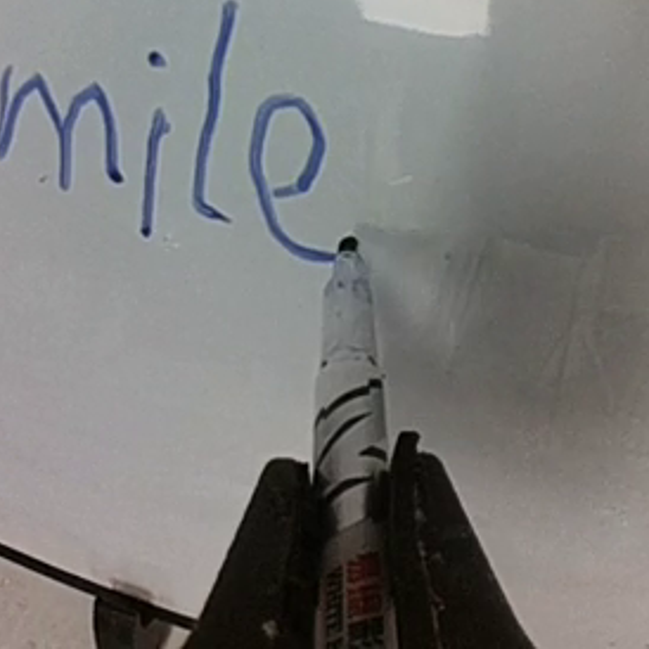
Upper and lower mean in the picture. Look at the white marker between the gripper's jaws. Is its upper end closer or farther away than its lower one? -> farther away
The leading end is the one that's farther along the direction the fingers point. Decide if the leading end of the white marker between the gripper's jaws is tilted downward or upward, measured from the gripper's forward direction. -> down
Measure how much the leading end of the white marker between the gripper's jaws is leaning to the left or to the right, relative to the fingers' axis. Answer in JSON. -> {"direction": "left", "degrees": 1}
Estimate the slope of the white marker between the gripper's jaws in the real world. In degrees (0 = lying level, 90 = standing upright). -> 37°
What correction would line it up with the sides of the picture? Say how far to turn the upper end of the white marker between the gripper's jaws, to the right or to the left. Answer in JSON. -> {"turn": "right", "degrees": 1}
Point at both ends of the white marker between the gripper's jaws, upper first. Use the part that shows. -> (345,238) and (355,648)
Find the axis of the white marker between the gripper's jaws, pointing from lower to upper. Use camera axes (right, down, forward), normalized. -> [0.02, -0.49, 0.87]
